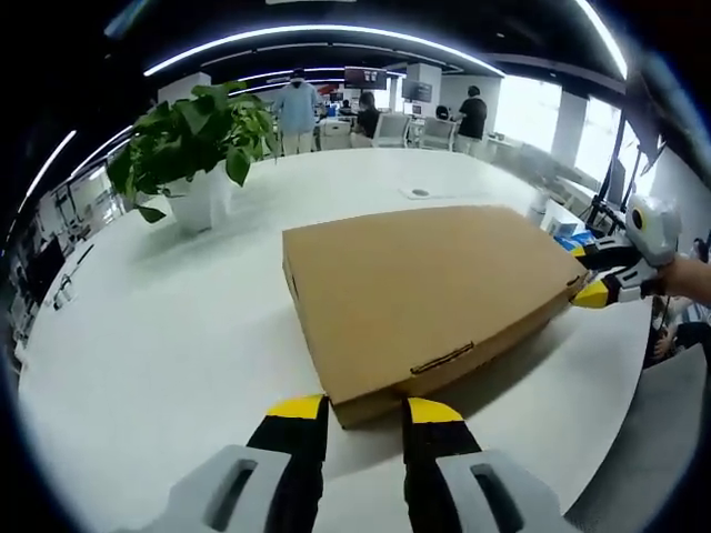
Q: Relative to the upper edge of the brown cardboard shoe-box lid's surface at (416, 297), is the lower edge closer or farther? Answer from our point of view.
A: closer
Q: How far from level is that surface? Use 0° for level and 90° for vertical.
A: 1 degree
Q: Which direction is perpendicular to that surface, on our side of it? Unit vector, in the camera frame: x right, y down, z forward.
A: (0.00, -0.76, -0.65)
